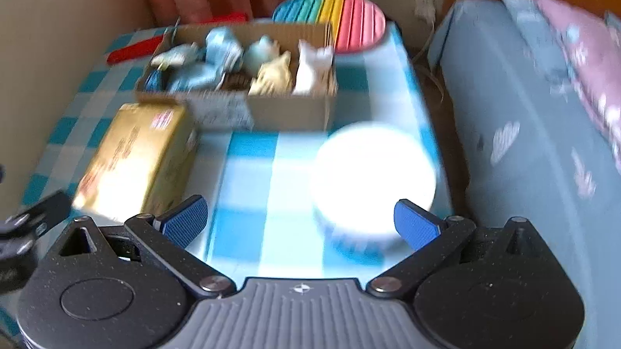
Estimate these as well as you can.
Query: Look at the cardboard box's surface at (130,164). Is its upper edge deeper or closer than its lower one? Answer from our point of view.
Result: Deeper.
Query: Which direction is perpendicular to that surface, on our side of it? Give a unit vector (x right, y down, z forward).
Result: (0.01, -0.50, -0.87)
